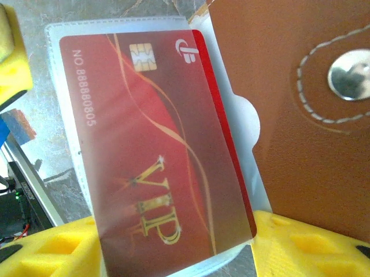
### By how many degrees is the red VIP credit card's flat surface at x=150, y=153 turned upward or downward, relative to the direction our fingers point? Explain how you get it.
Normal (right, down, forward): [0.24, -0.16, -0.96]
Fingers: [0.01, -0.44, 0.90]
Result: up by 36°

